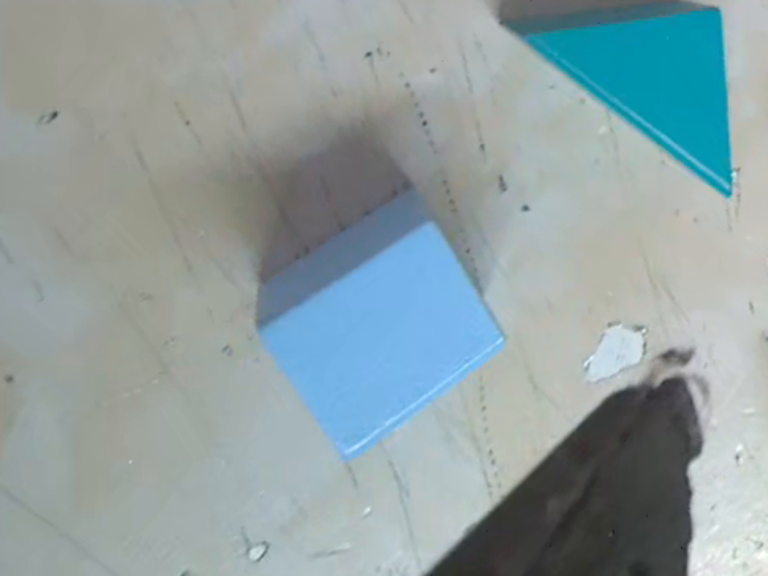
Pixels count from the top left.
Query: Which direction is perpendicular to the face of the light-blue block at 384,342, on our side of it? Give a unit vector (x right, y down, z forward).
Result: (0.09, 0.25, -0.96)
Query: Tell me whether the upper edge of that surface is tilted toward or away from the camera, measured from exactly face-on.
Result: Toward the camera
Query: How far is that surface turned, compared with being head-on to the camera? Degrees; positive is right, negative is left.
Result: 6
